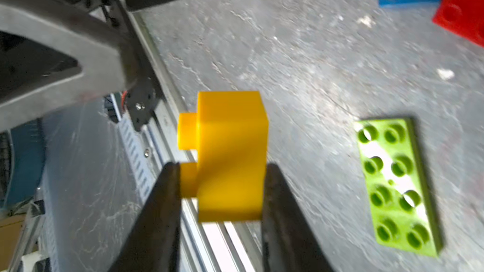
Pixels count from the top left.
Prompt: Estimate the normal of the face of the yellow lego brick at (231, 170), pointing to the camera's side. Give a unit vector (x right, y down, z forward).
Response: x=0.05, y=0.50, z=-0.86

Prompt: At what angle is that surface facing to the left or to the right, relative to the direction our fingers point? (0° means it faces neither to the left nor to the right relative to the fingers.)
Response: 1 deg right

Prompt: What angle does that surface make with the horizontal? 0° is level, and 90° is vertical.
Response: 52 deg

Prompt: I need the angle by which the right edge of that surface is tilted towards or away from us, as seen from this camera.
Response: 2 deg away

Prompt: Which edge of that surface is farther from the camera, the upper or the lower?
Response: lower

